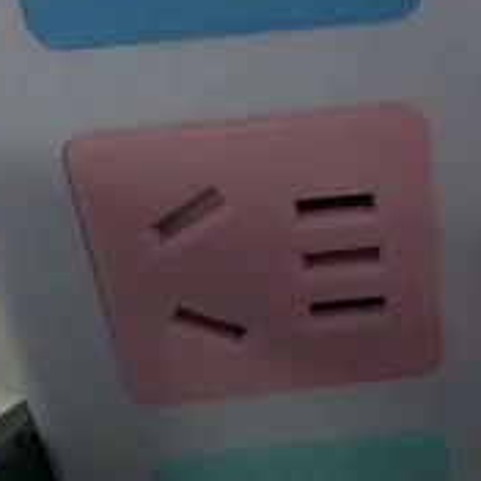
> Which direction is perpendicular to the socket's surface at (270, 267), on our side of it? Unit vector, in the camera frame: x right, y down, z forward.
x=-0.06, y=0.54, z=-0.84
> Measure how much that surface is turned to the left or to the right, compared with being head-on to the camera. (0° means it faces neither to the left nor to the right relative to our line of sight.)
Left by 3 degrees.
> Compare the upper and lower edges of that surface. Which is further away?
Lower.
